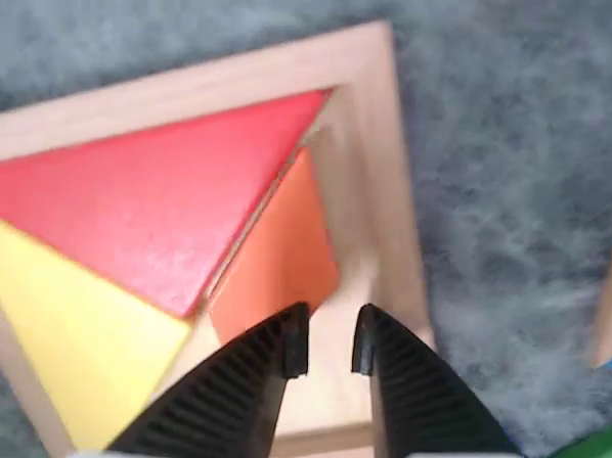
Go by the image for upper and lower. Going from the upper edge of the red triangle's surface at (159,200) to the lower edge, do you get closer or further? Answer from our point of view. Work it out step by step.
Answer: Normal (right, down, forward): (-0.12, 0.32, -0.94)
Result: Further
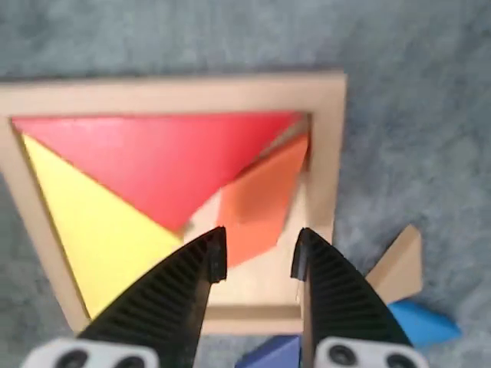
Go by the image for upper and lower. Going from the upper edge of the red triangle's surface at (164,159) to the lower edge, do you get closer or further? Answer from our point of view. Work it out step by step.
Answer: Normal (right, down, forward): (-0.04, 0.51, -0.86)
Result: Further
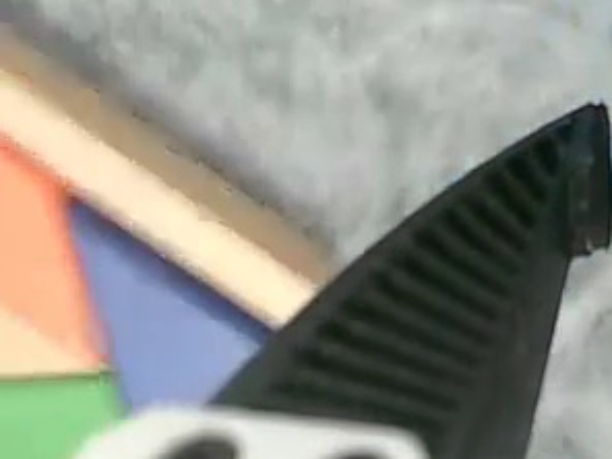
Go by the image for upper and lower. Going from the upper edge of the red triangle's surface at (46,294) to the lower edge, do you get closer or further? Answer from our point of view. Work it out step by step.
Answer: Normal (right, down, forward): (-0.54, 0.42, -0.73)
Result: Further
